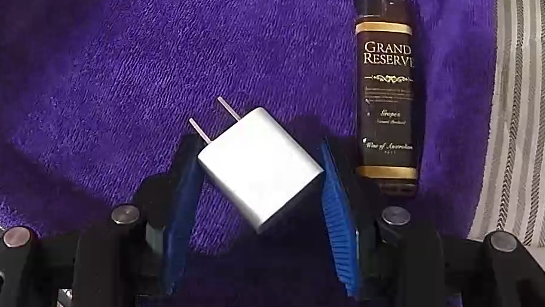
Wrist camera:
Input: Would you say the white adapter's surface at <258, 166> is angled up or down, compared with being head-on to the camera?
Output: Up.
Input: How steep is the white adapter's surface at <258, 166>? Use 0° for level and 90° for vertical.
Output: 5°.
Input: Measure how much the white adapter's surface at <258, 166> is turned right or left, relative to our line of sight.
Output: Left by 4°.
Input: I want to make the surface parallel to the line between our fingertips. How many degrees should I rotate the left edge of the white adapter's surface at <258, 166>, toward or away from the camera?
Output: Turn it toward the camera by 3°.
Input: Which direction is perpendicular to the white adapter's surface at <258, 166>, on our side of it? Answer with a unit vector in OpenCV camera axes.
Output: (-0.03, -0.26, -0.97)
